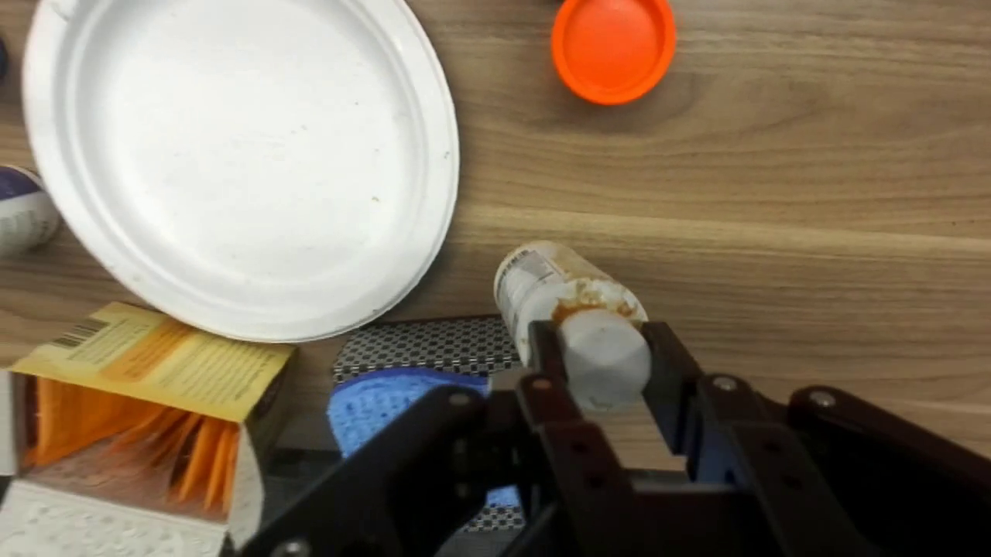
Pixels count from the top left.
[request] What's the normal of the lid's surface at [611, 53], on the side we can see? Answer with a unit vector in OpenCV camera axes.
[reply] [-0.03, 0.35, -0.94]
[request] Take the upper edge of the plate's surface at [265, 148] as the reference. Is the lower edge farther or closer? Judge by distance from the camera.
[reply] Farther.
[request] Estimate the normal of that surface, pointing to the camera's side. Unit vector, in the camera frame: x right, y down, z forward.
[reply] [-0.01, 0.34, -0.94]
